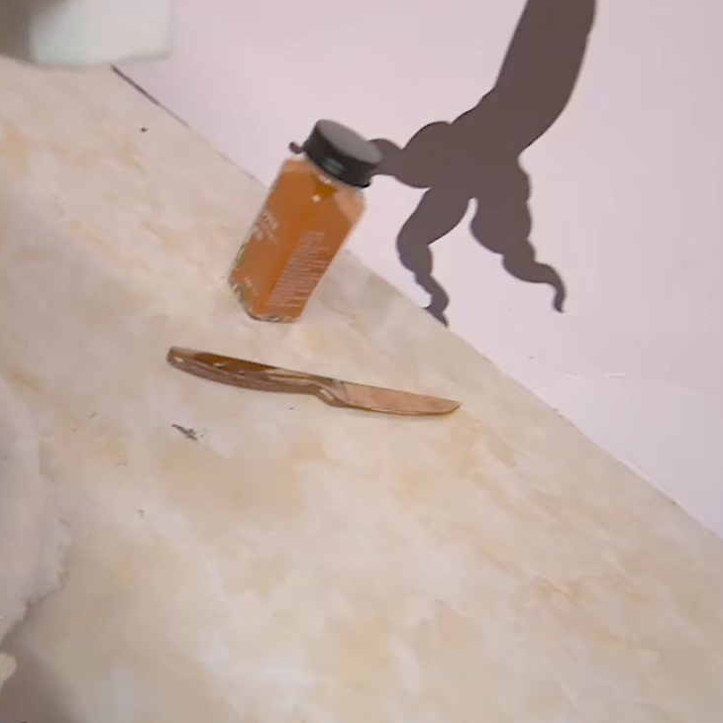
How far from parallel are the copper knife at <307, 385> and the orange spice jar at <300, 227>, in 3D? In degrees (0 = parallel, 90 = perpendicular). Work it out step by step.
Ends: left <167, 358>; right <458, 414>
Axis, right to left (right, down, forward): x=-0.77, y=-0.17, z=-0.62
Other ends: upper <351, 129>; lower <254, 317>
Other axis, lower to upper: x=0.51, y=-0.75, z=-0.43
Result: 90°

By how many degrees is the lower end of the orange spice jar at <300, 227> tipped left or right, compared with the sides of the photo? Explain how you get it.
Ends: lower <254, 317>; upper <351, 129>
Result: left by 27°

